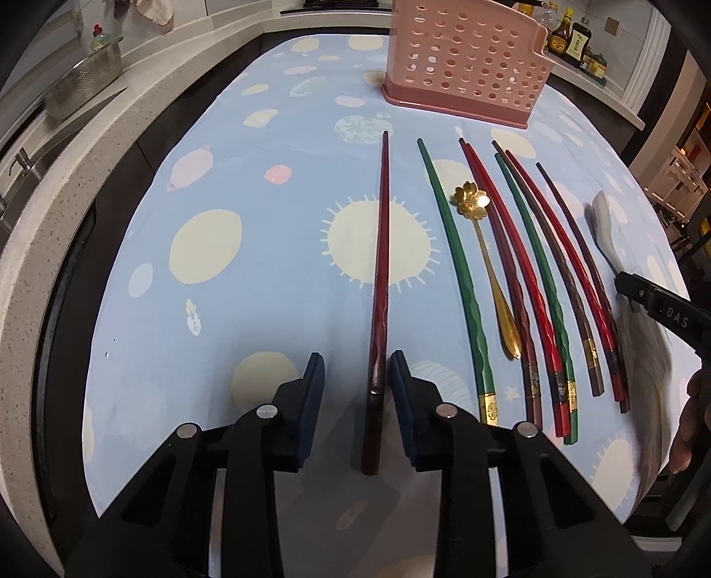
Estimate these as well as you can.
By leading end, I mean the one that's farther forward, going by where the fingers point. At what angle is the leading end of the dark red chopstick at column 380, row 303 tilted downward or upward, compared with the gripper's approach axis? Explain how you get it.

Ends: upper column 385, row 131; lower column 368, row 475
Axis, lower to upper (right, down, forward): (0.08, -0.90, 0.43)
Fingers: (-0.01, -0.27, 0.96)
Result: up by 49 degrees

